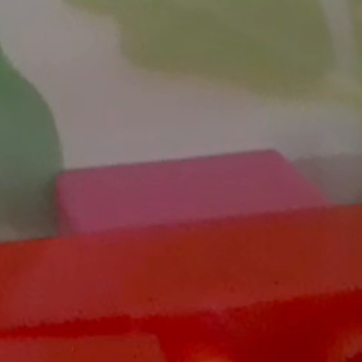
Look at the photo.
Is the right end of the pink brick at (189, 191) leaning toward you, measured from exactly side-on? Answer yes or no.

No

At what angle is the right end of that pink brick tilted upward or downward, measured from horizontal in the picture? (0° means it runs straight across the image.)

Up by 6°

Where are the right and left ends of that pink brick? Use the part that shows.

(329, 176) and (54, 205)

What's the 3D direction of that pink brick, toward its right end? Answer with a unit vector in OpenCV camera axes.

(0.95, -0.10, 0.29)

